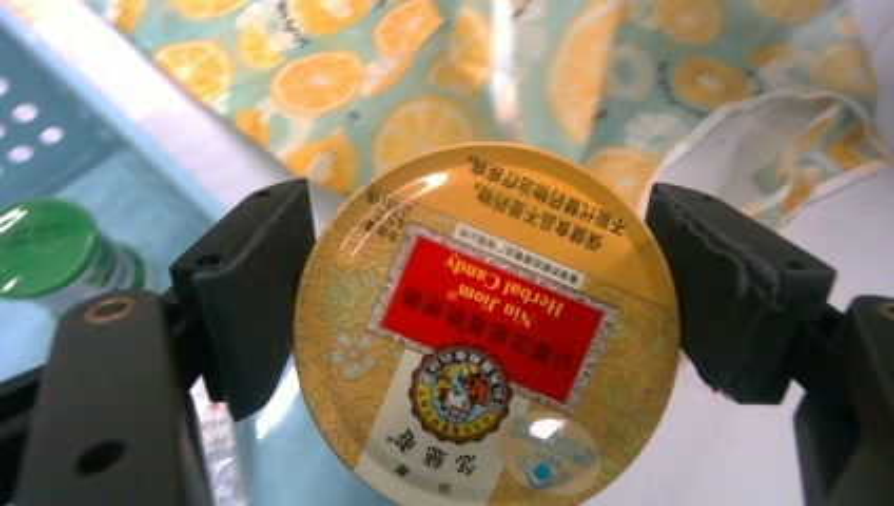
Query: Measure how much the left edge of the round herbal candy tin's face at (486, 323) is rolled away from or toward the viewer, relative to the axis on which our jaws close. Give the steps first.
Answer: Normal (right, down, forward): (-0.02, -0.03, -1.00)
Line between the fingertips: (1.00, 0.00, 0.00)
Result: Away by 1 degree.
